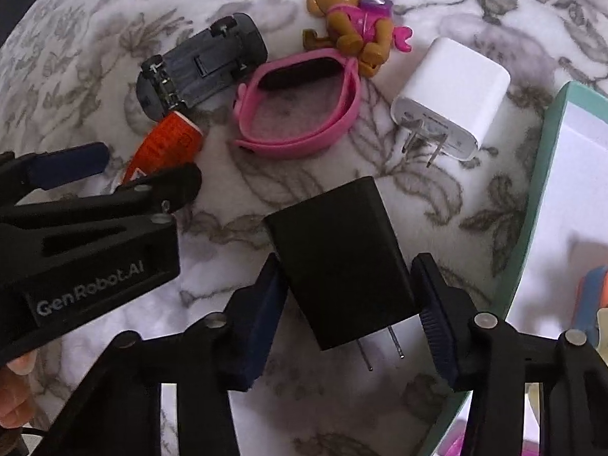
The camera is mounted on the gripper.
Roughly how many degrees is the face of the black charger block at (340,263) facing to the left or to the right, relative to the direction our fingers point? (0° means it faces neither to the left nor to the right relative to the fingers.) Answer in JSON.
{"direction": "left", "degrees": 1}
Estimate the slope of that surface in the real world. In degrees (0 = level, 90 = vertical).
9 deg.
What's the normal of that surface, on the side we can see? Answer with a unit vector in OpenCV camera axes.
(-0.15, -0.04, -0.99)
